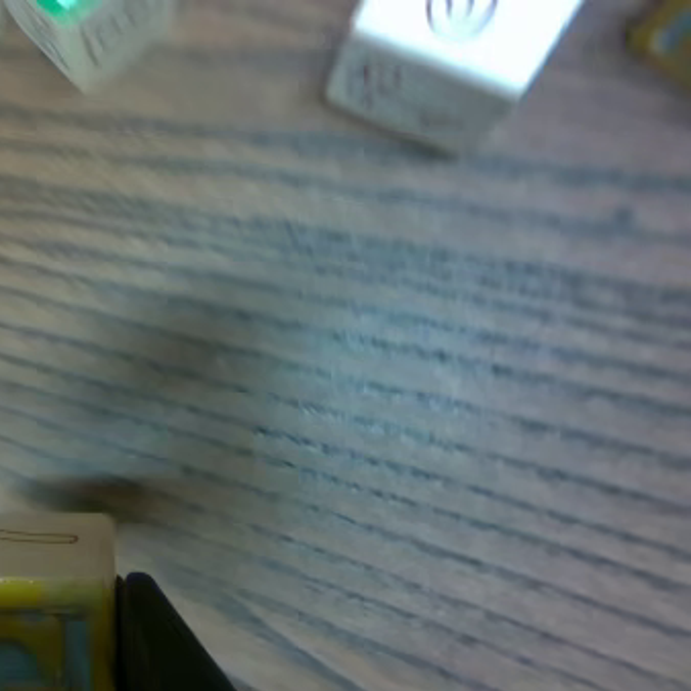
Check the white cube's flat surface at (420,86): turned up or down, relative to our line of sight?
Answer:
down
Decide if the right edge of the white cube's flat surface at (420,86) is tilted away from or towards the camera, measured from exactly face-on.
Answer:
towards
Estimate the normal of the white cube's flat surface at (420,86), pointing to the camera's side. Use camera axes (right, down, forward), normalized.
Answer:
(-0.48, 0.86, -0.16)
